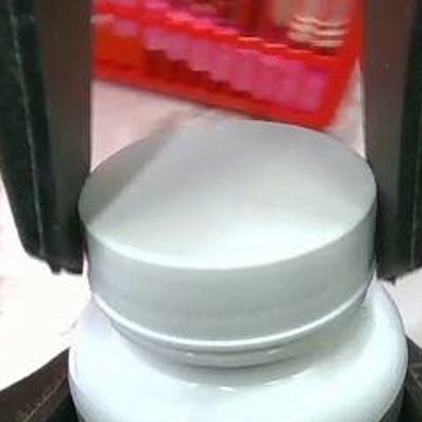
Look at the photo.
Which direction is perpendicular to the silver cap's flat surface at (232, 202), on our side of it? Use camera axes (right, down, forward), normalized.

x=-0.07, y=-0.84, z=-0.53

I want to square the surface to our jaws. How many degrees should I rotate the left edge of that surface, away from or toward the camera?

0 degrees

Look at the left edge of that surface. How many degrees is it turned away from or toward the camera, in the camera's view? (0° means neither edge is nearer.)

away from the camera by 5 degrees

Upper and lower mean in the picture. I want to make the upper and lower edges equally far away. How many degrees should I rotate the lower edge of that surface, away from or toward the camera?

turn it away from the camera by 58 degrees

